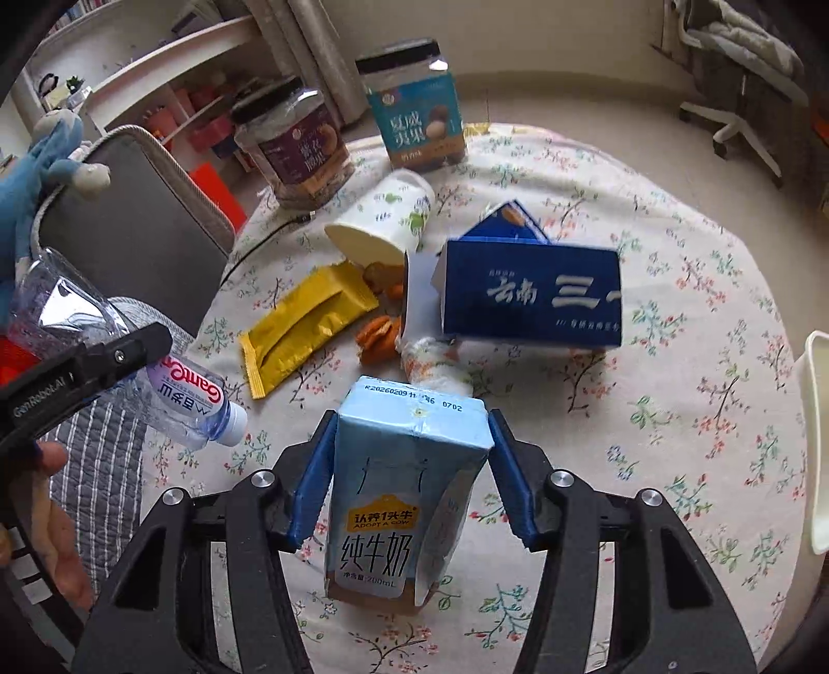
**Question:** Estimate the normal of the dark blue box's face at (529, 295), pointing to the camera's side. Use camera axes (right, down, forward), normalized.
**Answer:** x=-0.23, y=0.06, z=-0.97

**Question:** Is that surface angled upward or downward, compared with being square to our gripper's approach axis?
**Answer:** Up

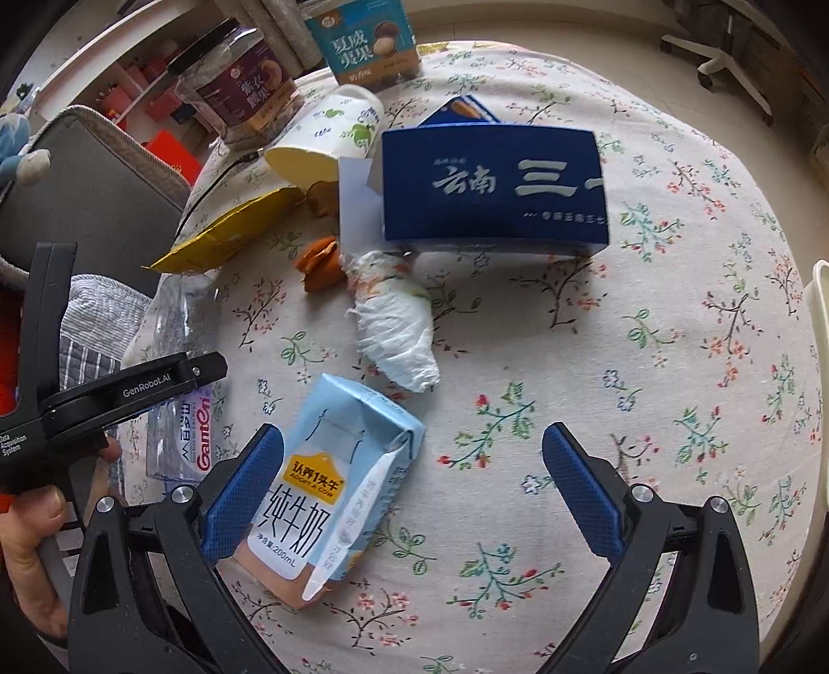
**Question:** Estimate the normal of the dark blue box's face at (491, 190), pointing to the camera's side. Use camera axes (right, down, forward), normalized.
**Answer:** x=-0.18, y=0.26, z=-0.95

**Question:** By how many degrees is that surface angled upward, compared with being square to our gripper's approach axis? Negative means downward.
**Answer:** -1

